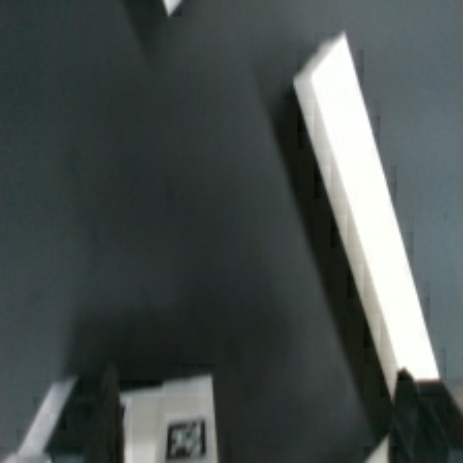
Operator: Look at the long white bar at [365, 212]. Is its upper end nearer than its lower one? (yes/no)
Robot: Yes.
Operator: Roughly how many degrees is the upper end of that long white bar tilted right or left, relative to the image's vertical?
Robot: Left by 16°.
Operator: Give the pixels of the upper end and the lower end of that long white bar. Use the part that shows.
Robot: [318, 51] and [417, 389]
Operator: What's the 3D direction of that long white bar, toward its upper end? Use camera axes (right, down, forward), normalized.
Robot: x=-0.53, y=-0.81, z=-0.24
